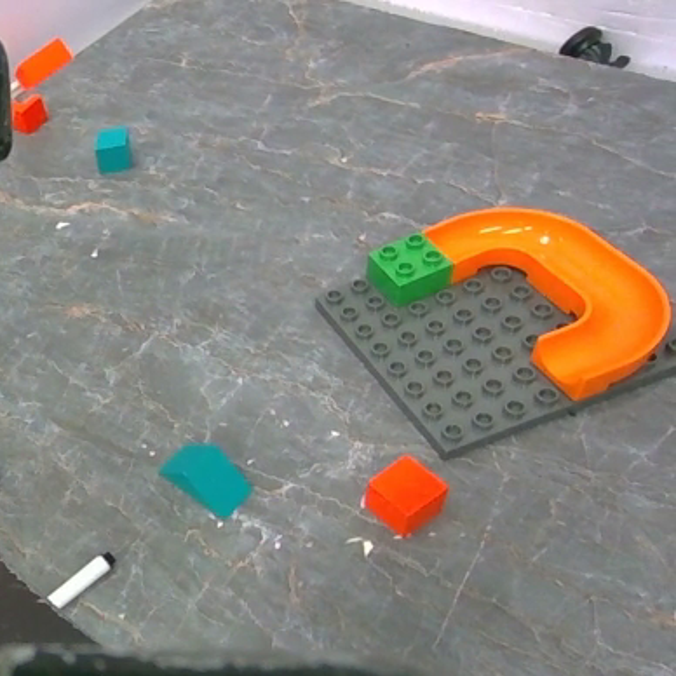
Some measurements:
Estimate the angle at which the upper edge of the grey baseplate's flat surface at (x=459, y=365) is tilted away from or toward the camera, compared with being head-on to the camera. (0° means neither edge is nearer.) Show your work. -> Normal (right, down, forward): [0.01, -0.62, -0.79]
Result: away from the camera by 36 deg
